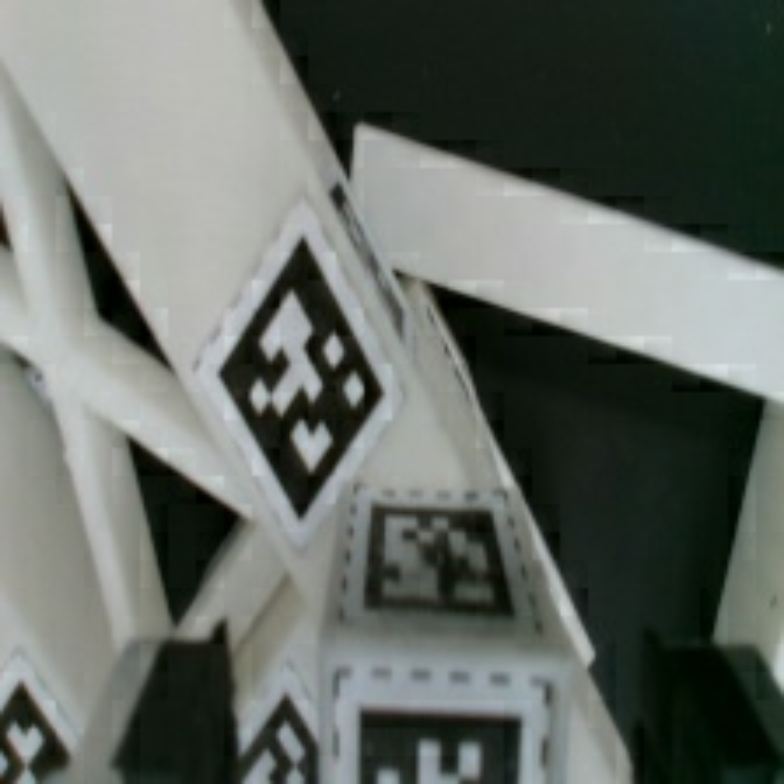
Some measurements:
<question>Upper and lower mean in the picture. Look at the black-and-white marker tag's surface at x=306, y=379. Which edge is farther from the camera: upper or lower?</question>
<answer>Lower</answer>
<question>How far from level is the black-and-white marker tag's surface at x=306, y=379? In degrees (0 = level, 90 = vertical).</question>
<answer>1 degree</answer>
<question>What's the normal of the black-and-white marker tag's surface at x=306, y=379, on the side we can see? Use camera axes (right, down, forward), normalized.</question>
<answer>(-0.01, 0.27, -0.96)</answer>
